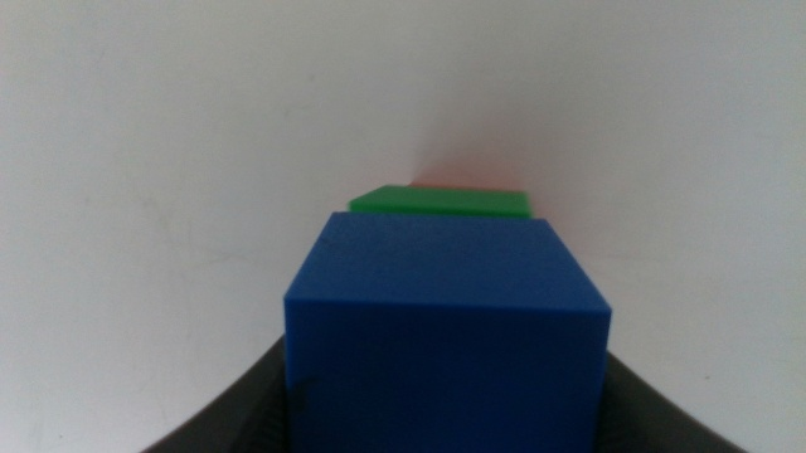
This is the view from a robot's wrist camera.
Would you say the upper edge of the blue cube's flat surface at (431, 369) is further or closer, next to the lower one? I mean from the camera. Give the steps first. Normal (right, down, forward): [0.00, 0.16, -0.99]
Result: Closer.
